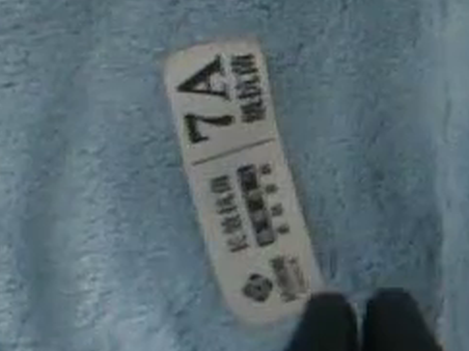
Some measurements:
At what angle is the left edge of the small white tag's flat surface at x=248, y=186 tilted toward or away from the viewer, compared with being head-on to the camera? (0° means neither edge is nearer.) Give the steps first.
Normal (right, down, forward): [-0.01, 0.08, -1.00]
Result: 0 degrees

